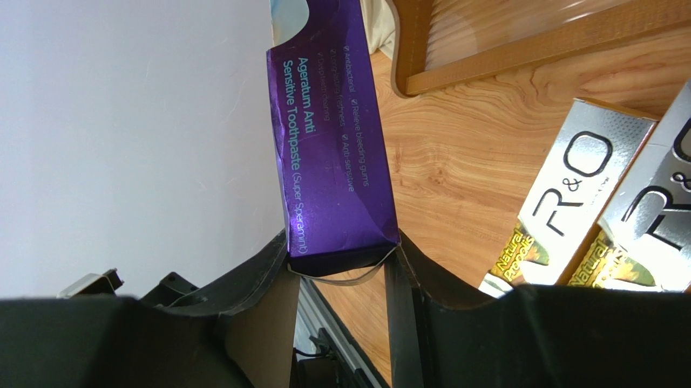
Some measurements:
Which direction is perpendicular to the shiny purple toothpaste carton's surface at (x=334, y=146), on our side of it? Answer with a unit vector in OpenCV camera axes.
x=-0.05, y=-0.20, z=-0.98
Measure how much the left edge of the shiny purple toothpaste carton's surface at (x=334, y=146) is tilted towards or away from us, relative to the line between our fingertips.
3° away
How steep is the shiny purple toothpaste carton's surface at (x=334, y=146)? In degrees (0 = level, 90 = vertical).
64°
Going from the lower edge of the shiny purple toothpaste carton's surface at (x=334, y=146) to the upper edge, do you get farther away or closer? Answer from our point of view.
farther away
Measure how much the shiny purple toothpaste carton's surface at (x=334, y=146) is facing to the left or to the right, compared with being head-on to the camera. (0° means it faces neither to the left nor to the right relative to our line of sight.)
5° left
